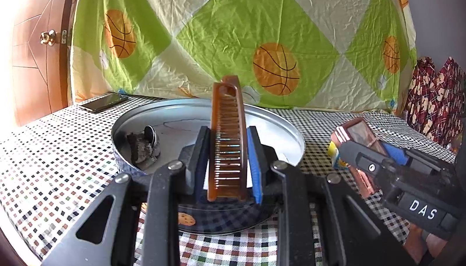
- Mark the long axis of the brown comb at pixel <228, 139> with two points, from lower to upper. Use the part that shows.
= <230, 201> and <226, 75>
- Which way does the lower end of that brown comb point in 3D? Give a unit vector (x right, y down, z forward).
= [0.04, 0.92, -0.39]
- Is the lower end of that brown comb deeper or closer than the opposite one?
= Closer
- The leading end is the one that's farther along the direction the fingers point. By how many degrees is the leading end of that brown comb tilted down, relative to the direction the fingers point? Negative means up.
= -37
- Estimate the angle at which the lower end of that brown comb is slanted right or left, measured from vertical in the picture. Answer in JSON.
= {"direction": "right", "degrees": 2}
